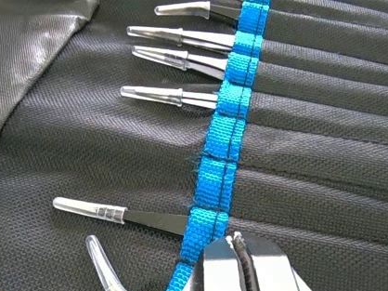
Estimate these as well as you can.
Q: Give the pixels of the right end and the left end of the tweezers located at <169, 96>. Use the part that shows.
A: <217, 101> and <120, 90>
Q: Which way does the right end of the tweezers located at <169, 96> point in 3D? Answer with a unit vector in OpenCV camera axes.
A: [0.98, 0.12, -0.18]
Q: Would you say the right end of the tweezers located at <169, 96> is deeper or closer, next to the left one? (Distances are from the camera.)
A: Closer
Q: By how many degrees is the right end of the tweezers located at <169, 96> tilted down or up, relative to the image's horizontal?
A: Down by 6°
